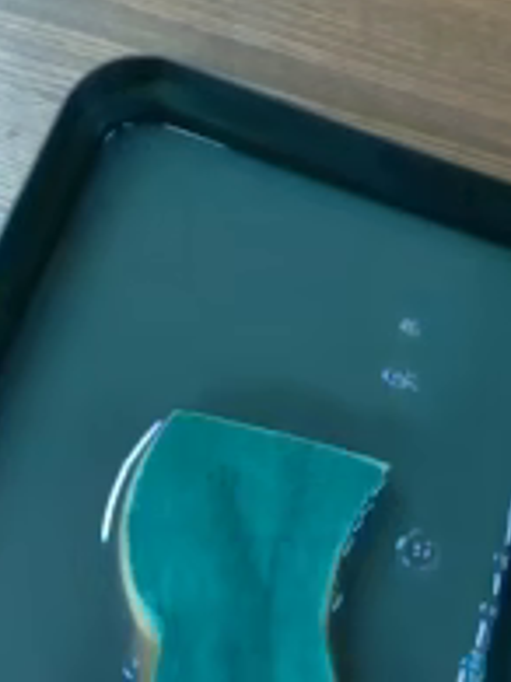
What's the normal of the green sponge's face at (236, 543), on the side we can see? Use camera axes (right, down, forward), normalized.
[0.18, -0.24, -0.95]
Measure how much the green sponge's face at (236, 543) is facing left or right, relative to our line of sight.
Right by 10°.
